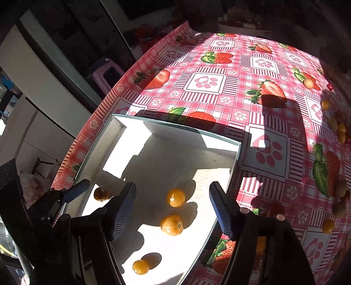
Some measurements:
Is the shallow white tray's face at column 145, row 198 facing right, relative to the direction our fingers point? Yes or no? no
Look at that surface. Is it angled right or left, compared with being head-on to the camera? left
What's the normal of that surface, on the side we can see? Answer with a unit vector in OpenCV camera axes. x=-0.26, y=-0.49, z=-0.83
